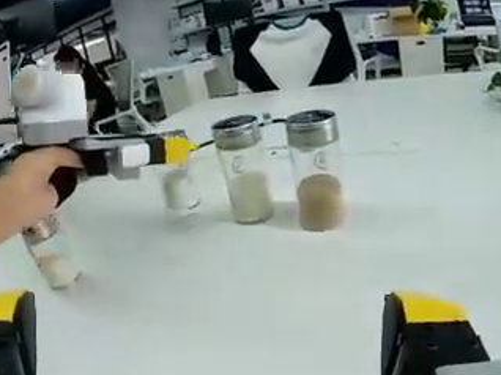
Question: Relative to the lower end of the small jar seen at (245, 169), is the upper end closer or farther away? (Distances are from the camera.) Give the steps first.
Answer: Ends: upper (233, 116); lower (256, 222)
Axis, lower to upper (right, down, forward): x=-0.19, y=-0.88, z=-0.43
Result: Closer

